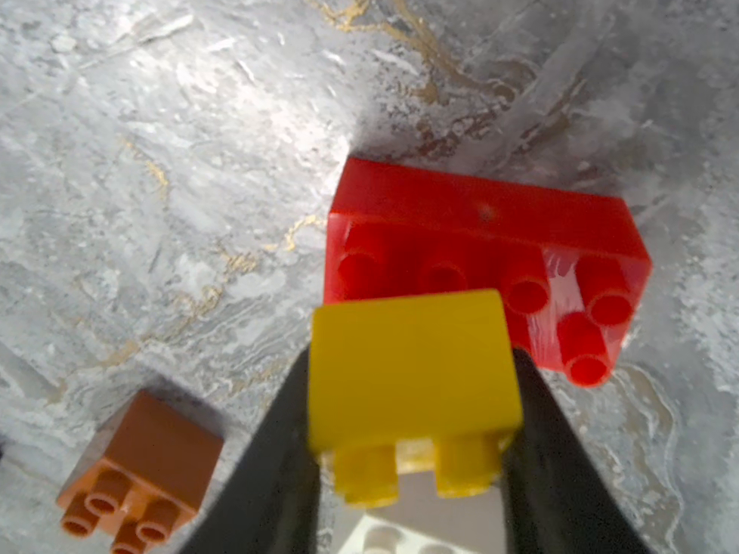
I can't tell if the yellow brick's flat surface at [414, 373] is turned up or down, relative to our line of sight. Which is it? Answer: up
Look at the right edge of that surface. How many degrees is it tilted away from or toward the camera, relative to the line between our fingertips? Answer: 6° away from the camera
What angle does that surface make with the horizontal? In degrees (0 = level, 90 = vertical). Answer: 66°
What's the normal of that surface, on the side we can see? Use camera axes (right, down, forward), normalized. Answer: x=0.03, y=-0.35, z=-0.93
